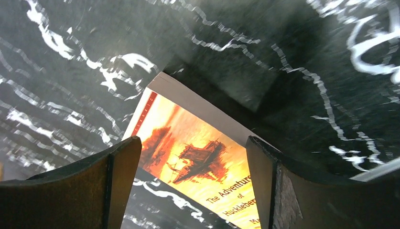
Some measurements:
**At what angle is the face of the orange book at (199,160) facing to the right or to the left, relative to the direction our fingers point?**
15° left

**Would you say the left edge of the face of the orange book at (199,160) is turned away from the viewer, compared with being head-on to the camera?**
Yes

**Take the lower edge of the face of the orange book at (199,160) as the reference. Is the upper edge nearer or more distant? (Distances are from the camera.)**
Nearer

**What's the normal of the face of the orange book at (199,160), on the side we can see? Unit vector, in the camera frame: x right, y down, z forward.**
(-0.25, 0.58, -0.78)

